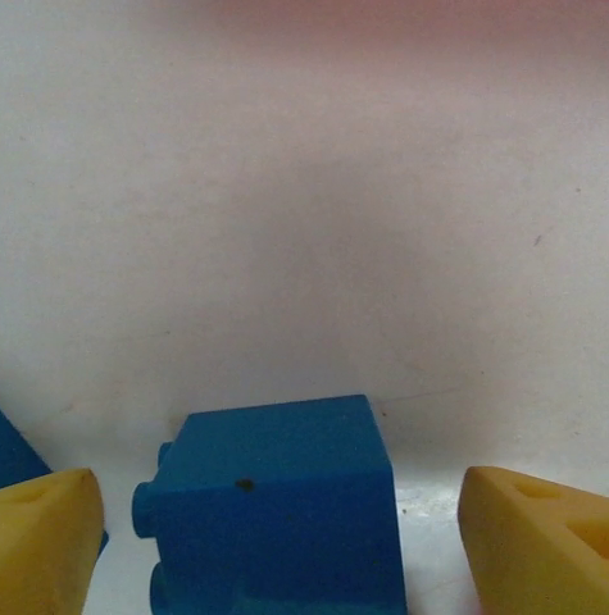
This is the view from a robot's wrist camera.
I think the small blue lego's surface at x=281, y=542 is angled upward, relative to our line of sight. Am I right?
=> no
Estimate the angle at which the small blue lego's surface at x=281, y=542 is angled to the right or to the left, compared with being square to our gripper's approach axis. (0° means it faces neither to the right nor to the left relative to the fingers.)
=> to the left by 2 degrees
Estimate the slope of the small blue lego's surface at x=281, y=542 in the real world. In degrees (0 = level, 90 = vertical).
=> 0 degrees
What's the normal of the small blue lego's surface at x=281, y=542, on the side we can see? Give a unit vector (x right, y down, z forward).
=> (0.02, 0.19, -0.98)
